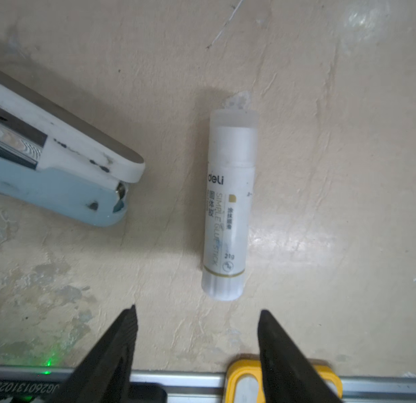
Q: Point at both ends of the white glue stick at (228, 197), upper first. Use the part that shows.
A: (233, 93) and (223, 301)
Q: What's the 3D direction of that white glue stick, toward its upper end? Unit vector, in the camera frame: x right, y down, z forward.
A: [0.03, -0.97, -0.24]
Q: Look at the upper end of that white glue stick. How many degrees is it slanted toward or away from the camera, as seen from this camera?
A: 15° toward the camera.
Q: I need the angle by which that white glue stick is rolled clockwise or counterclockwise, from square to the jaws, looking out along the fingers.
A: 1° clockwise.
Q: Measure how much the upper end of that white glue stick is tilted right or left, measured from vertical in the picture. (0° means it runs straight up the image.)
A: 3° right.
